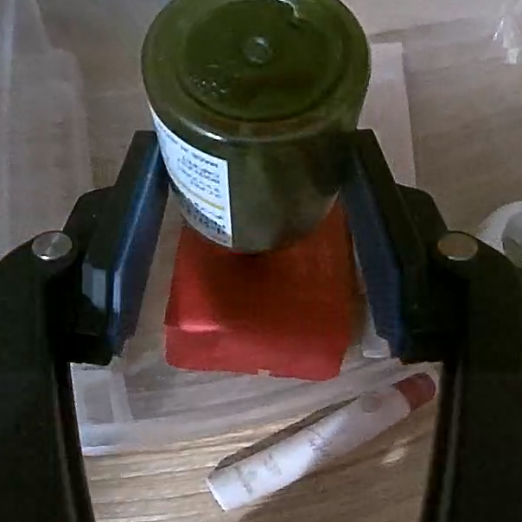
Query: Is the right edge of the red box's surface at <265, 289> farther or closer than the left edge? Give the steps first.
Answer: Normal (right, down, forward): x=0.14, y=-0.45, z=-0.88
Result: farther
